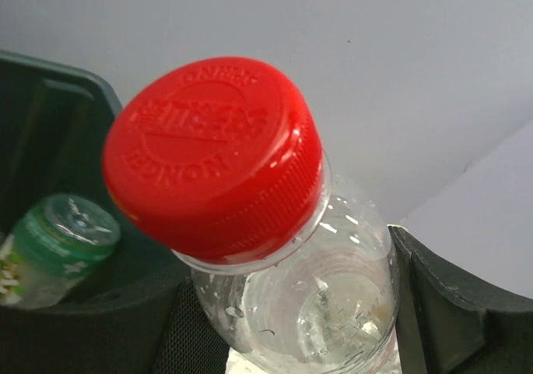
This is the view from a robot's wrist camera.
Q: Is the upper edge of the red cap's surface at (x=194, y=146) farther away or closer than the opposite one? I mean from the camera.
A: Farther away
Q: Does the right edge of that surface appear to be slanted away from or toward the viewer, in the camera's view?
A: Toward
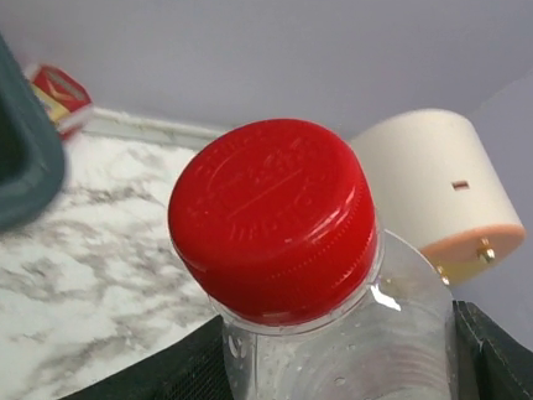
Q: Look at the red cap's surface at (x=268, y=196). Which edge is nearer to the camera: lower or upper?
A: Lower
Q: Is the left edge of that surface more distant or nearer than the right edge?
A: More distant
